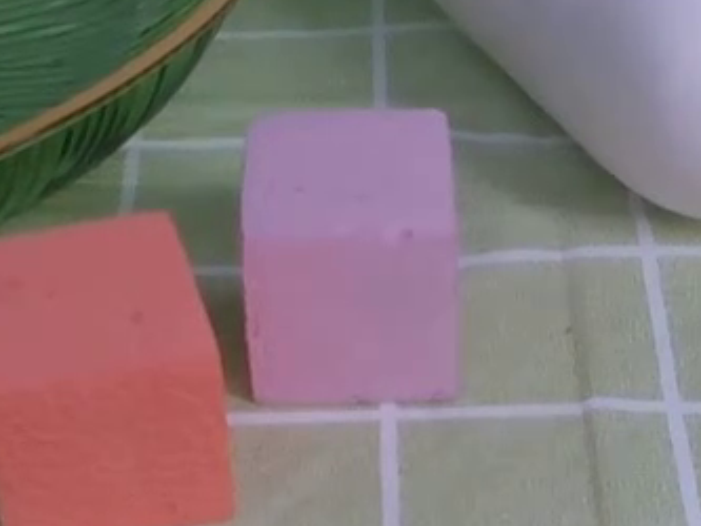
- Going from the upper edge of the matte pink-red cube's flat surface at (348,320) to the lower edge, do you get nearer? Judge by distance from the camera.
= No.
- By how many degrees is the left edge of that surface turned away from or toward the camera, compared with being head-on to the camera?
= Toward by 2°.
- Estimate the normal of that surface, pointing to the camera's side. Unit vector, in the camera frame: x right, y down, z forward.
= [0.03, 0.62, -0.79]
